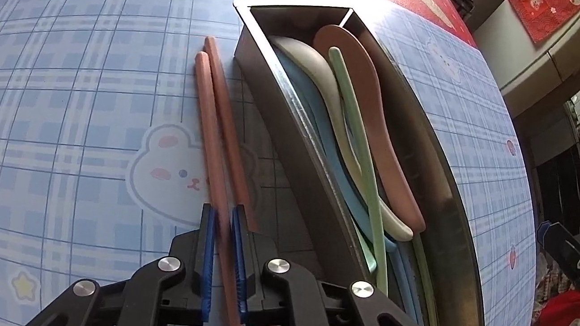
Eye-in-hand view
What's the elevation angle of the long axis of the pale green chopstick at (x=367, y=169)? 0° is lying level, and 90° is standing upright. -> 6°.
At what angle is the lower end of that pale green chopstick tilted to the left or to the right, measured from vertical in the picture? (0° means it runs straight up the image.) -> Right by 12°.
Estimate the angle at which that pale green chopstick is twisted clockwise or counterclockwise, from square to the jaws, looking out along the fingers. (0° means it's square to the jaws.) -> CCW by 9°.
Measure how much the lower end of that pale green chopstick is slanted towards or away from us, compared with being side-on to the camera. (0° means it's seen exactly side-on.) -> Towards by 5°.
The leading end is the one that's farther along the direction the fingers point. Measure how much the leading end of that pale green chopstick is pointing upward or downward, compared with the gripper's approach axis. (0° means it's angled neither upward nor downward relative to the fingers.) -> Up by 59°.
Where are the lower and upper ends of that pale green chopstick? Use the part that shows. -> (x=382, y=295) and (x=332, y=47)
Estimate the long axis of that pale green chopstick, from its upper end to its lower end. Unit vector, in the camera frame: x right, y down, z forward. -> [0.18, 0.97, -0.16]
